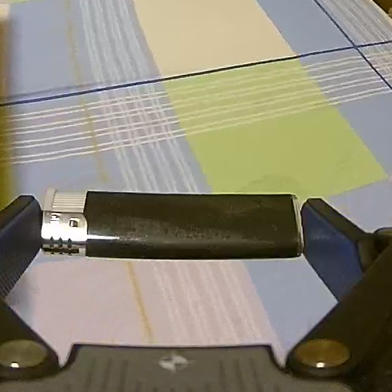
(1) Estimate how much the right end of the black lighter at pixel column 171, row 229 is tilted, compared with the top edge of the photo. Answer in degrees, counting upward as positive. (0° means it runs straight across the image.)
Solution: -2
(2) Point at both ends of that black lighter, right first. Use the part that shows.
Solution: column 302, row 230 and column 41, row 222
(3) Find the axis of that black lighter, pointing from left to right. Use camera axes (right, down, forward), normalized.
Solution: x=1.00, y=0.02, z=0.03
